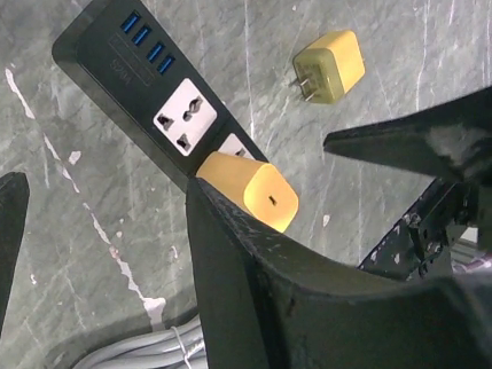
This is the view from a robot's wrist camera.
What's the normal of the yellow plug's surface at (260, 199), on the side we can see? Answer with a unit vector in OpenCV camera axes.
x=0.70, y=0.16, z=-0.70
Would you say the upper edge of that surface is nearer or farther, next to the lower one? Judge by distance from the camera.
Nearer
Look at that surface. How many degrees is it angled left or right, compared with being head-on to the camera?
Right by 47°
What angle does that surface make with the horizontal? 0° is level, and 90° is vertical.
3°
